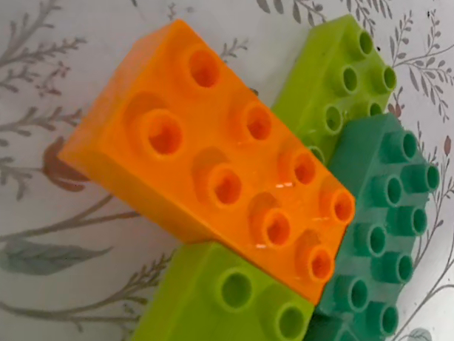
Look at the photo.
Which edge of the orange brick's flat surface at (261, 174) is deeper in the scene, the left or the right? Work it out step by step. Normal (right, down, forward): (0.52, -0.10, -0.85)
Result: Right.
